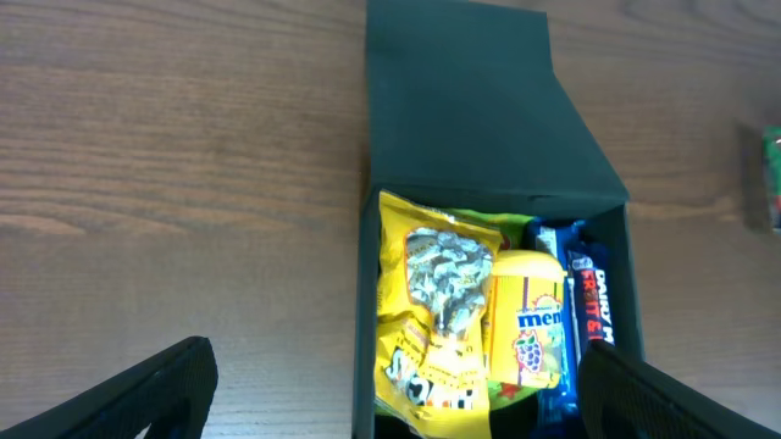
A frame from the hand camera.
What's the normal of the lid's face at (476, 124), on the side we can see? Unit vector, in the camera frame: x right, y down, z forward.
(0.16, -0.65, -0.74)
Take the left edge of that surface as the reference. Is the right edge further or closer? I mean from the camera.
further
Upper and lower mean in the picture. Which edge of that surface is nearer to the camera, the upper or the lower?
lower
